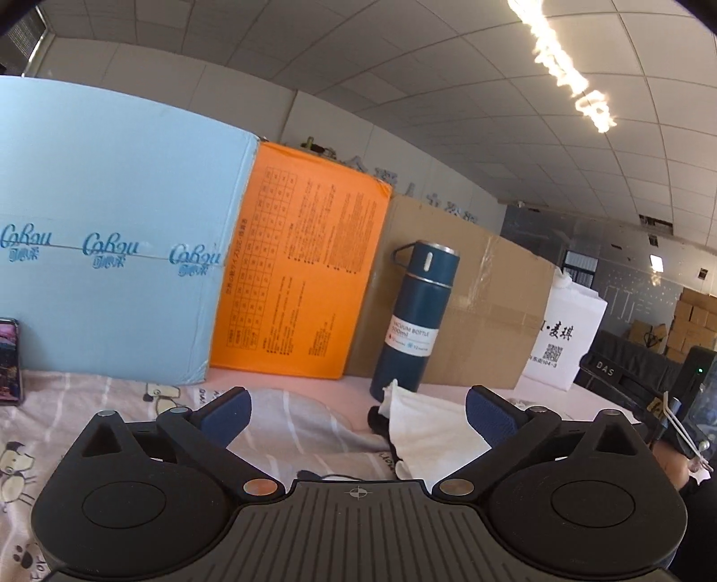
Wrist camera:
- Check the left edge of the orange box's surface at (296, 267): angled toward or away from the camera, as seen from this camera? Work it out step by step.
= Normal (right, down, forward): [0.40, 0.21, -0.89]
Result: Toward.
